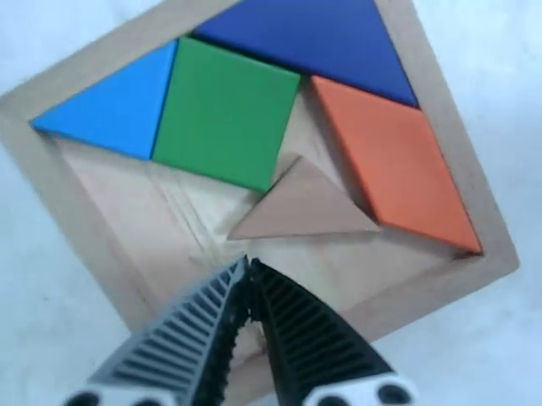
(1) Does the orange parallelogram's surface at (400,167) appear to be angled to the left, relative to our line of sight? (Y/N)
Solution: N
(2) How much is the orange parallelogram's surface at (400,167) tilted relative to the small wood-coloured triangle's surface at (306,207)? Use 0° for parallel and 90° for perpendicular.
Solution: 7 deg
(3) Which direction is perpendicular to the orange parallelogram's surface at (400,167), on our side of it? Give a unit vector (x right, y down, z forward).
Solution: (0.07, 0.18, -0.98)
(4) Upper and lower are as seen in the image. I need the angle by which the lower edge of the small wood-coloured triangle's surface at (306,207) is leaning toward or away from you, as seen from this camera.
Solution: away by 4 deg
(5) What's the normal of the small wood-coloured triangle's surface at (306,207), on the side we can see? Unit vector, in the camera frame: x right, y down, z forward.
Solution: (0.03, 0.06, -1.00)
